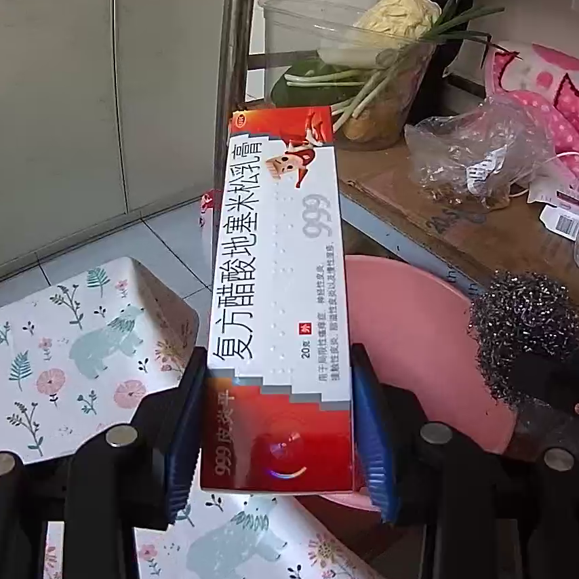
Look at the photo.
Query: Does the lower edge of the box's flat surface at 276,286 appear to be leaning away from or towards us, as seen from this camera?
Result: towards us
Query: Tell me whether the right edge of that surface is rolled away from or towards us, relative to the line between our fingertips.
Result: towards us
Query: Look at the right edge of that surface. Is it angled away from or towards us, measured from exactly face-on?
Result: towards us
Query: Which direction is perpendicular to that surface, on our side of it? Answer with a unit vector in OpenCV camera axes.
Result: [-0.11, -0.41, -0.90]
